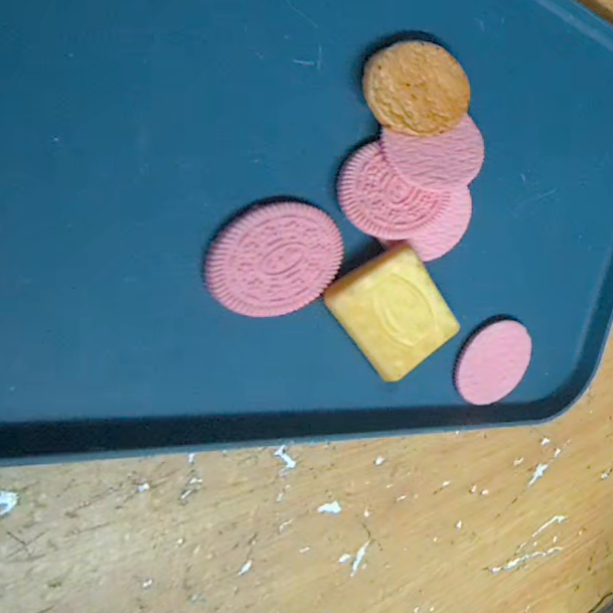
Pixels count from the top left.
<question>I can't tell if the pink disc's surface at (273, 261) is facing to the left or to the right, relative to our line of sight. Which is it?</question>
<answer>Right.</answer>
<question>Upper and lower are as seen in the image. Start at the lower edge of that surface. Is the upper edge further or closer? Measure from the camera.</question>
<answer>Closer.</answer>
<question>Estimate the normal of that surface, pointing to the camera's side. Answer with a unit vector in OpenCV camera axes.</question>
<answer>[0.53, 0.23, -0.82]</answer>
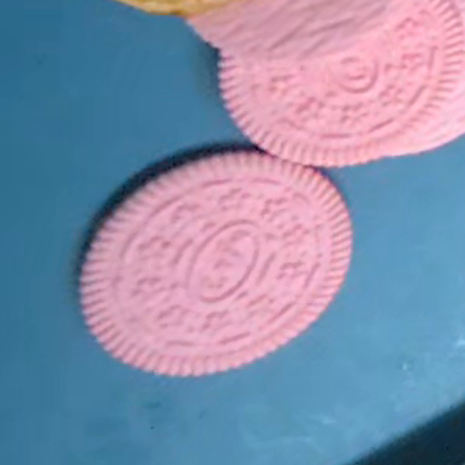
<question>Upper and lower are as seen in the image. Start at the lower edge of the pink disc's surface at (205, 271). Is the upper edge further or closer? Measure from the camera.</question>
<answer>Closer.</answer>
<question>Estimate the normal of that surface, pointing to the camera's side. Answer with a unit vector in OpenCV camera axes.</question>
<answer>[-0.01, 0.36, -0.93]</answer>
